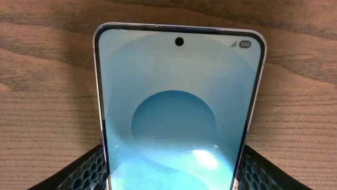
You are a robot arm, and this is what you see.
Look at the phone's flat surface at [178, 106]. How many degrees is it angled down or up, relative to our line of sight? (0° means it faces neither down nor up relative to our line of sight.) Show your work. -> Normal (right, down, forward): x=-0.02, y=0.33, z=-0.94
Result: 23 deg down
